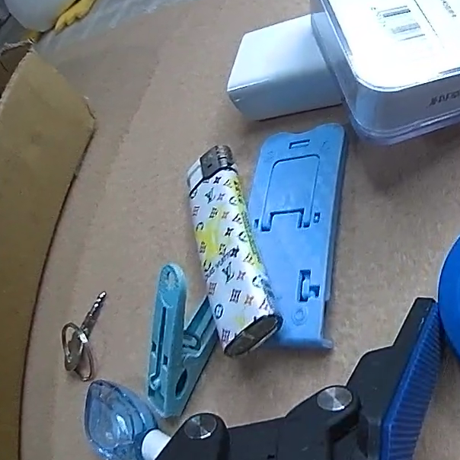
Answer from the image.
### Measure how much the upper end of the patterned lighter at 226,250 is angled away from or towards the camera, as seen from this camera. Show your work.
Ends: upper 206,147; lower 255,350
Axis, lower to upper (right, down, forward): (-0.17, -0.70, 0.69)
Result: 44° away

